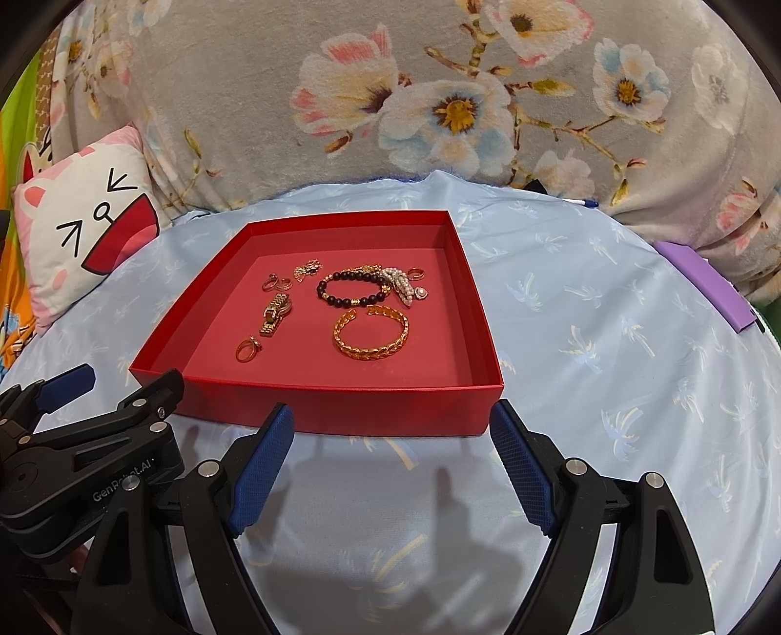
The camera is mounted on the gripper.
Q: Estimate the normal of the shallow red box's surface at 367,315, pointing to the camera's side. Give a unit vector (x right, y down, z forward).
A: (-0.04, -0.76, -0.65)
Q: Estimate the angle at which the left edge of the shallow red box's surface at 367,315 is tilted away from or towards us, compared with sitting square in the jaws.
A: away from us by 2°
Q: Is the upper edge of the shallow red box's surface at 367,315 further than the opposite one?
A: yes
